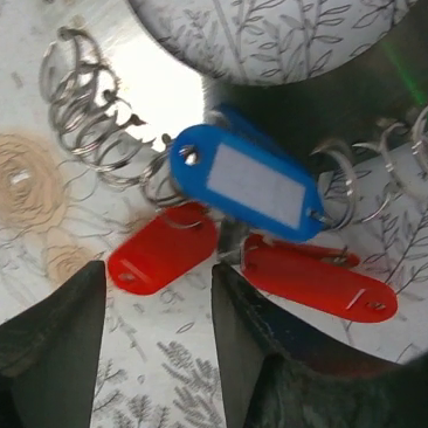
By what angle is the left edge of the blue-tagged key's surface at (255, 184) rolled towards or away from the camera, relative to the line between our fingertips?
towards the camera by 18°
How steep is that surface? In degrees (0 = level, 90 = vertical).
50°
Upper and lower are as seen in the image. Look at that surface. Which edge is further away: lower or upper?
the upper edge
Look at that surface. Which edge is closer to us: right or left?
the left edge
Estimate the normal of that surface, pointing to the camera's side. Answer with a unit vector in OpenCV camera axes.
(0.40, -0.20, -0.89)
